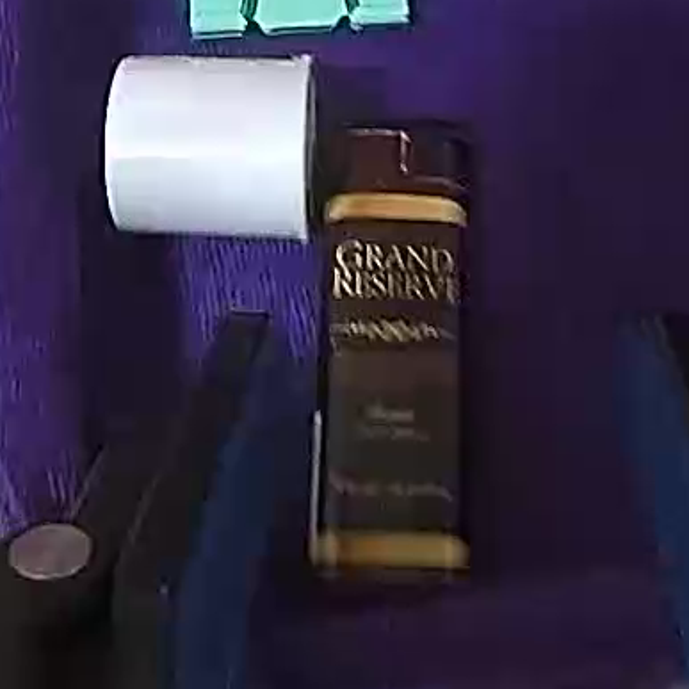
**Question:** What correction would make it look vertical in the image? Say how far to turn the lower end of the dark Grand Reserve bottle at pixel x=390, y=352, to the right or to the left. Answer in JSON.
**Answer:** {"turn": "right", "degrees": 4}

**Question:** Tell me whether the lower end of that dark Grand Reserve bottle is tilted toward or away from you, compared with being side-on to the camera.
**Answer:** toward

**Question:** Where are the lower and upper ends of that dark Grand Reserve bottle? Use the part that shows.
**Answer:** x=376, y=582 and x=407, y=120

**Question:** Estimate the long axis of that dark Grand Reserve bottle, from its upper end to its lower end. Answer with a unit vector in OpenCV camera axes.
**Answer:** (-0.09, 0.93, -0.36)

